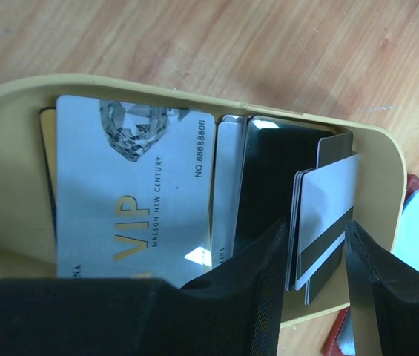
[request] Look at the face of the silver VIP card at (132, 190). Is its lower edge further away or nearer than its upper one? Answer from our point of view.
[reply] further away
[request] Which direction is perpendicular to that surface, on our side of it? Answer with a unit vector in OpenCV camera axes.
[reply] [0.31, 0.16, -0.94]
